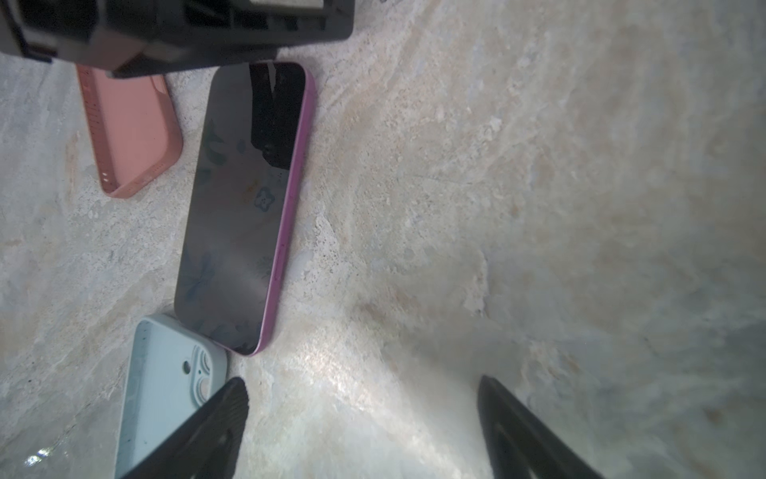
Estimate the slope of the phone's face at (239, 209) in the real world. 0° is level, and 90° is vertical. 2°.
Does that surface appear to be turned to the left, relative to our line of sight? Yes.
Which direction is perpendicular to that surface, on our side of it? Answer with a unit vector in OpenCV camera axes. x=-0.30, y=-0.01, z=-0.96
